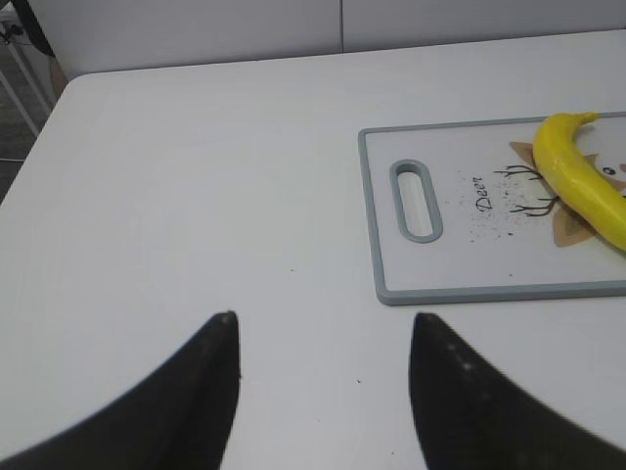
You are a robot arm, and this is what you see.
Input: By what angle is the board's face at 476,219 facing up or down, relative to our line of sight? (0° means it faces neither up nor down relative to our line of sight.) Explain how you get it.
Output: Normal (right, down, forward): [-0.08, -0.64, -0.76]
Result: up by 42°
